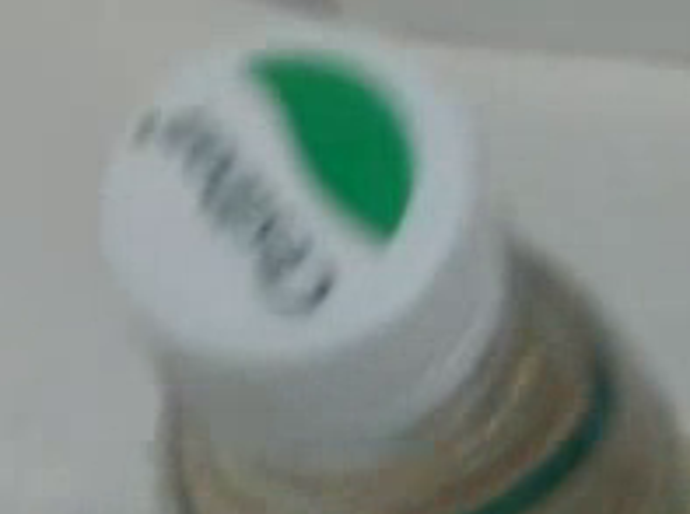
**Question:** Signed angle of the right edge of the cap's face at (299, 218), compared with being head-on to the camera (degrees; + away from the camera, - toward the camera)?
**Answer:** -13

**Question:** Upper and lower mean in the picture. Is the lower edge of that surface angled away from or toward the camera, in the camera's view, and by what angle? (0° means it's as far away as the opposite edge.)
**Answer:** toward by 29 deg

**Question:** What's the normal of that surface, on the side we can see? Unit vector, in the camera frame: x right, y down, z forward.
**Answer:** (-0.18, -0.47, -0.87)

